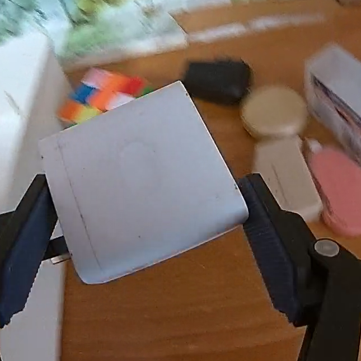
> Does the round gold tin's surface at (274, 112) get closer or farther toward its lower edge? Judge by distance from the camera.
closer
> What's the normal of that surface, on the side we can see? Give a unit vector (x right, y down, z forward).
x=-0.21, y=-0.43, z=-0.88
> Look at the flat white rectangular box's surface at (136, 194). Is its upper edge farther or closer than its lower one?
farther
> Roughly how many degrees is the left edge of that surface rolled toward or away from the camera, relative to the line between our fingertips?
away by 7 degrees
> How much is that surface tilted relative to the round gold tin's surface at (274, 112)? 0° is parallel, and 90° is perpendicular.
12 degrees
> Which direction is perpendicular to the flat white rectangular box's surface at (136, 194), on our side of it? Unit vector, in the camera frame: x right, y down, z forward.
x=-0.04, y=-0.31, z=-0.95
